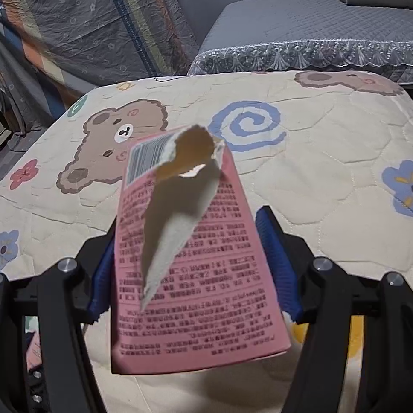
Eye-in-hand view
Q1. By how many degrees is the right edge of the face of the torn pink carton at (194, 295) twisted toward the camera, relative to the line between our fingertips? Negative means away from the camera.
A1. -4

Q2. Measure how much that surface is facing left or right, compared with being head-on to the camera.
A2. 4° right

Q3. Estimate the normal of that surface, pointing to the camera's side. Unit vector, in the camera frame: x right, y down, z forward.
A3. x=0.11, y=-0.34, z=-0.93

